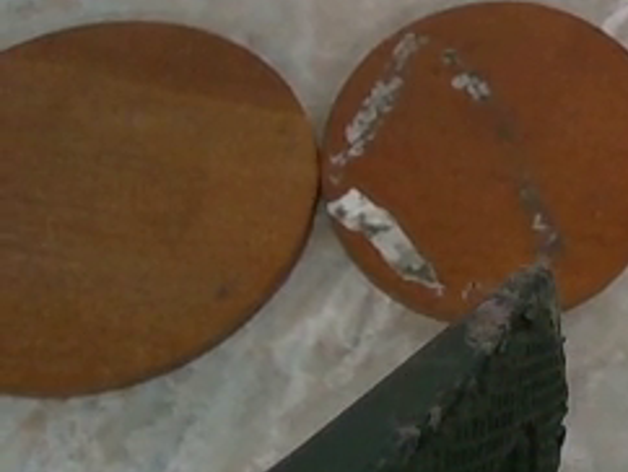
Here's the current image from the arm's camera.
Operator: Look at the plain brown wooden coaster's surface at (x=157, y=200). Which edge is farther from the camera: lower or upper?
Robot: The upper edge
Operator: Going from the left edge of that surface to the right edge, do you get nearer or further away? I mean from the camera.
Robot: Nearer
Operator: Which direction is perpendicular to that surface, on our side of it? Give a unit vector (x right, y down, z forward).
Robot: (-0.12, -0.28, -0.95)
